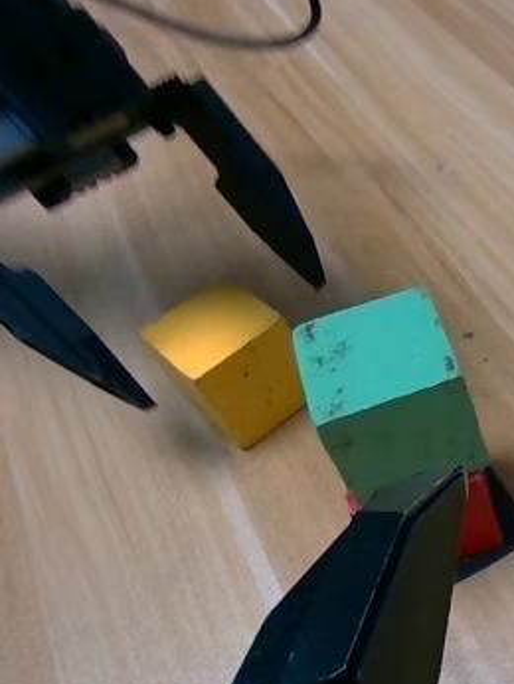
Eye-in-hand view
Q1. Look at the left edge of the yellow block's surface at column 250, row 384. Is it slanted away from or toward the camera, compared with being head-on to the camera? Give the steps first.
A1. Normal (right, down, forward): [0.47, 0.34, -0.81]
Result: toward

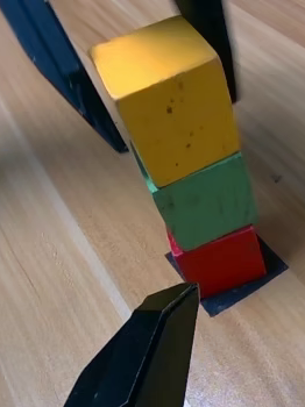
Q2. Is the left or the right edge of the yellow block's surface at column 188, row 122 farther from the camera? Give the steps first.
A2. Normal (right, down, forward): [0.21, 0.55, -0.80]
Result: right

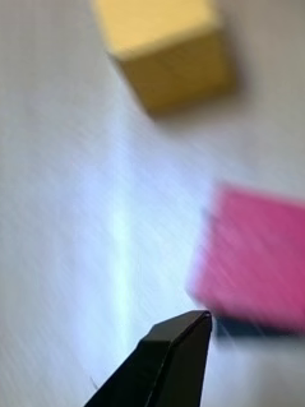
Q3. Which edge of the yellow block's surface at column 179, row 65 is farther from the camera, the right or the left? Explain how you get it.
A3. Normal (right, down, forward): [0.26, 0.86, -0.44]
Result: right

